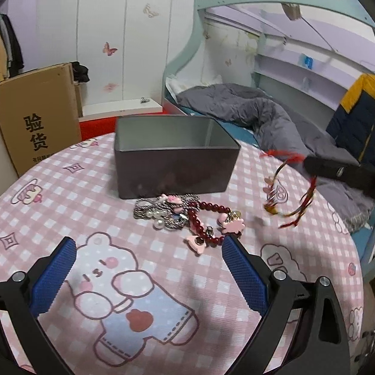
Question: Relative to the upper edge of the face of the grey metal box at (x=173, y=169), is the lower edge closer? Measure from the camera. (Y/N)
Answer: N

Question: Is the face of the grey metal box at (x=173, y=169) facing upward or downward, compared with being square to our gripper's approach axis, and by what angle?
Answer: downward by 27°

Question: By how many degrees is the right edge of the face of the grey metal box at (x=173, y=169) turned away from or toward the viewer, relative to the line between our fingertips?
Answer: away from the viewer by 6°

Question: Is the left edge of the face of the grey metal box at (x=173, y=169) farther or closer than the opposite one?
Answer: closer

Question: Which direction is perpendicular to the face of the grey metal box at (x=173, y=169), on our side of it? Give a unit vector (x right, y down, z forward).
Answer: [0.26, 0.68, -0.69]

